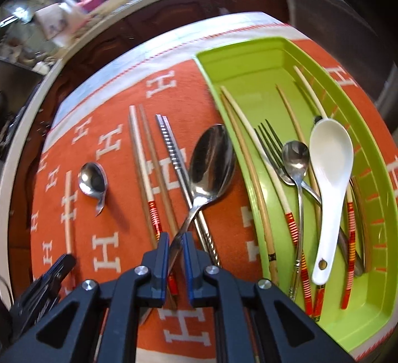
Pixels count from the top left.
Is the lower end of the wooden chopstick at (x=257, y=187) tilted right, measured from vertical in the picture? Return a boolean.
true

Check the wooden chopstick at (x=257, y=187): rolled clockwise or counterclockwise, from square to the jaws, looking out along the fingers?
counterclockwise

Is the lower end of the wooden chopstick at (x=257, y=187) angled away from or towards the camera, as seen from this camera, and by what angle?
22 deg towards the camera

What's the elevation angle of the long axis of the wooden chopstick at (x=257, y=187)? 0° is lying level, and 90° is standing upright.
1 deg

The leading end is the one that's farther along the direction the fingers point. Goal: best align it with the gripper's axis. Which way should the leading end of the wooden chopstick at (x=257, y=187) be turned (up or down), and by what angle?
turn it 54 deg down

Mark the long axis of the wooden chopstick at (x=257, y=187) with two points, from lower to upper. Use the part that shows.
(x=275, y=284) and (x=220, y=94)

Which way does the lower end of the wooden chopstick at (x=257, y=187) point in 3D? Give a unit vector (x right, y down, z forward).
(0.18, 0.91, -0.38)

